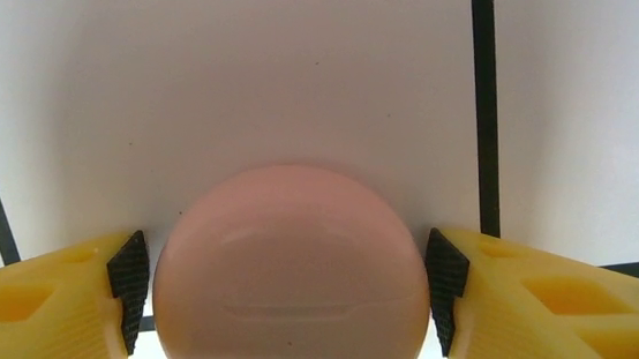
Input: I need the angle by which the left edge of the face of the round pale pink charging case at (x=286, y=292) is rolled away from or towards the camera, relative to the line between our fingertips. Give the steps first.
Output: Normal (right, down, forward): x=0.06, y=0.38, z=-0.92
Line between the fingertips: x=1.00, y=-0.03, z=0.08
Result: Away by 1 deg.
